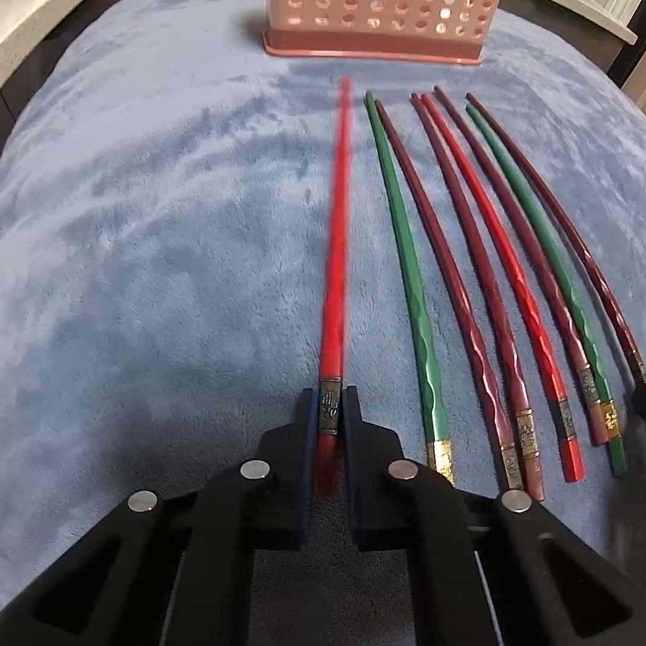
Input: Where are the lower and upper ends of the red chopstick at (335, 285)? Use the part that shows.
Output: (324, 494) and (345, 77)
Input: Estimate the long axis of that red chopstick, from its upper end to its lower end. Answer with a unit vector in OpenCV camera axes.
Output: [-0.06, 0.92, -0.38]
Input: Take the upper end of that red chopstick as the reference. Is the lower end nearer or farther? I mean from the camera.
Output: Nearer.
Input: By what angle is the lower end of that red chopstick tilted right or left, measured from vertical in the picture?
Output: 3° left.
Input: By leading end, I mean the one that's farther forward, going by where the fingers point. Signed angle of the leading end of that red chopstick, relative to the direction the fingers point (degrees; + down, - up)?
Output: -49
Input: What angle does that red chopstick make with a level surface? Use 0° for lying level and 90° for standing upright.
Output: 0°.
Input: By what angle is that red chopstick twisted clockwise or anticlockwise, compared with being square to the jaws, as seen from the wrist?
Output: 4° clockwise.
